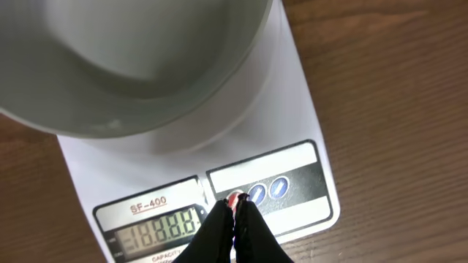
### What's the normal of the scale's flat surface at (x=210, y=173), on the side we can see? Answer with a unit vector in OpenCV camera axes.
x=0.03, y=0.14, z=-0.99

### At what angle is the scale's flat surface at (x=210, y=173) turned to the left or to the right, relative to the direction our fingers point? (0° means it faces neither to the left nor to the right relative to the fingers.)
2° right

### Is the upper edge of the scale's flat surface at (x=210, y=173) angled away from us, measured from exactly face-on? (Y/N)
N

